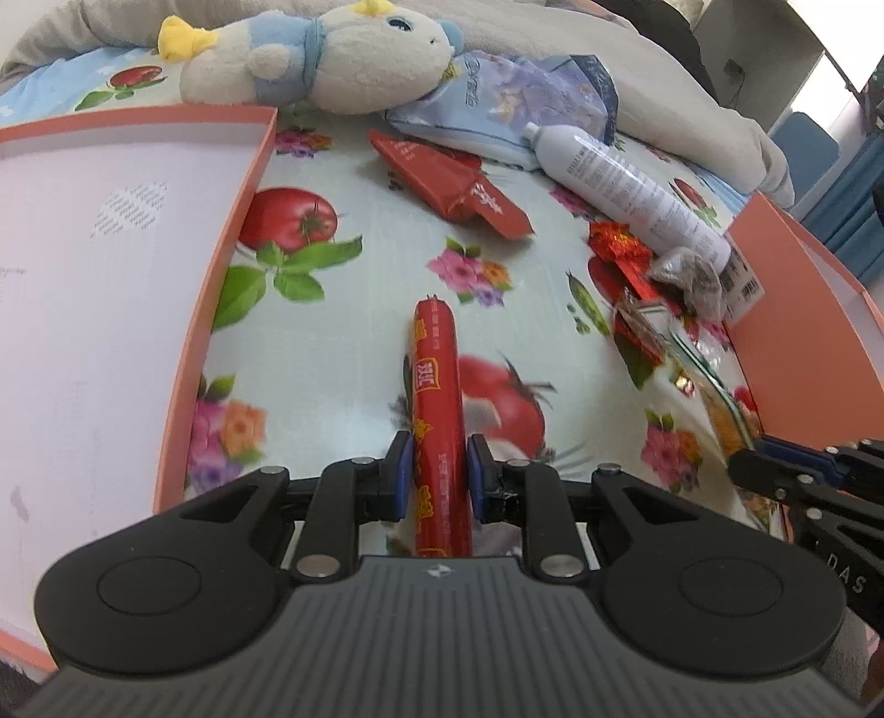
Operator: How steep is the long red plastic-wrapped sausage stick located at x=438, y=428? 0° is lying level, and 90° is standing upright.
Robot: 4°
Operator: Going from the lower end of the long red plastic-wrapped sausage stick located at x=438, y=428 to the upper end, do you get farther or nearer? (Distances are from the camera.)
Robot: farther
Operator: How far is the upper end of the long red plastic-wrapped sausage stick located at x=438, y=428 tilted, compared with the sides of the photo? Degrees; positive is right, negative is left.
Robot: -4
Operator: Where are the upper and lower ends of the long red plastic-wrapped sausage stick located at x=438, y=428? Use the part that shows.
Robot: x=429, y=297 and x=447, y=558
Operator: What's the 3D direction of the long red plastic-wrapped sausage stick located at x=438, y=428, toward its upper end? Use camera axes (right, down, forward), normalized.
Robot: [-0.06, -0.80, 0.60]
